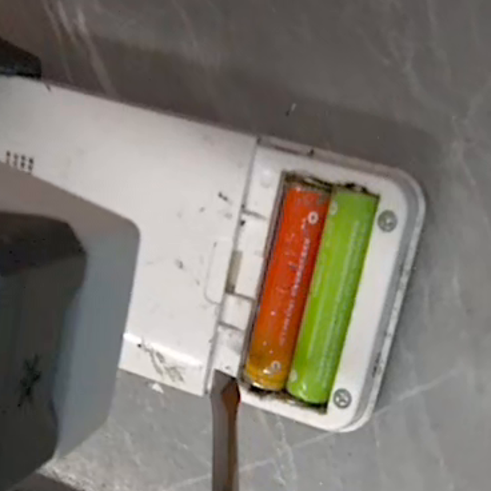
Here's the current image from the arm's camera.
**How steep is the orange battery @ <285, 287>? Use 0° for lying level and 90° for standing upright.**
0 deg

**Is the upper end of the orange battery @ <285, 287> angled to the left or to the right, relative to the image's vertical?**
right

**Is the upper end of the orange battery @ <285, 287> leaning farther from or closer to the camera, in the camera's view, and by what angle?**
closer by 5 deg

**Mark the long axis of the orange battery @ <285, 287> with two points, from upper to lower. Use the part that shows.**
<310, 181> and <261, 389>

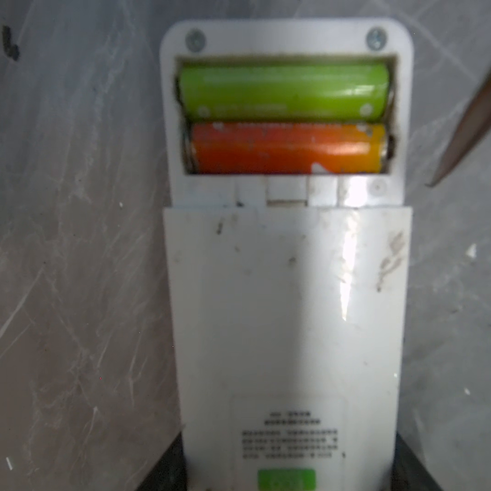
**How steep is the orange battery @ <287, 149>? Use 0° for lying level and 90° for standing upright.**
22 deg

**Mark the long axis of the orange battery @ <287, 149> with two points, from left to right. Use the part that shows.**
<185, 147> and <387, 151>

